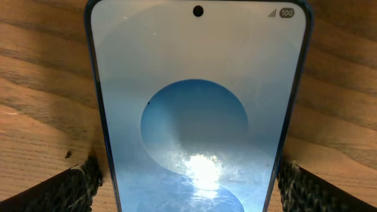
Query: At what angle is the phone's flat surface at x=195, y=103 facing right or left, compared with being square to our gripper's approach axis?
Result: 0°
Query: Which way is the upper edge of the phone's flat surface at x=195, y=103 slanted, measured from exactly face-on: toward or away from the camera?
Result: toward
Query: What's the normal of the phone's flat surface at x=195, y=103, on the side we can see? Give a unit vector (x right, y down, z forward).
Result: (-0.02, 0.39, -0.92)
